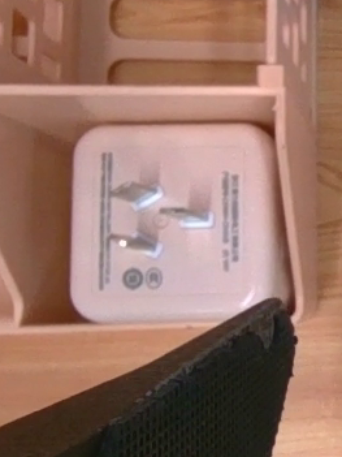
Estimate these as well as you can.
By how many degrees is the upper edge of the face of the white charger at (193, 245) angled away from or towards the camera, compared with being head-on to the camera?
away by 2 degrees
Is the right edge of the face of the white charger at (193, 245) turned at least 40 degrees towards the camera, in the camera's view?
no
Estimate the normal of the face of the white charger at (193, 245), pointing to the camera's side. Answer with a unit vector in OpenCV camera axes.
(-0.30, -0.05, -0.95)
